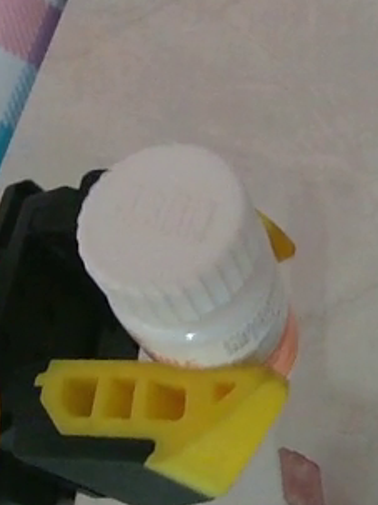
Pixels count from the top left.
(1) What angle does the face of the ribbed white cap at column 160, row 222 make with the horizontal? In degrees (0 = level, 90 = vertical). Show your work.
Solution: Normal (right, down, forward): (-0.23, -0.43, -0.87)
Up: (-0.65, -0.25, -0.72)
Result: 28 degrees
